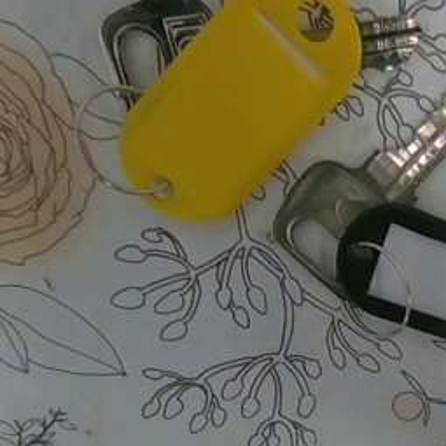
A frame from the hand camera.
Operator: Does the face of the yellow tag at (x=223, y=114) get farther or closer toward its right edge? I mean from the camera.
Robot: closer
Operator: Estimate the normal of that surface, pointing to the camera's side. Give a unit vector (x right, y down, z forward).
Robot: [-0.16, 0.18, -0.97]
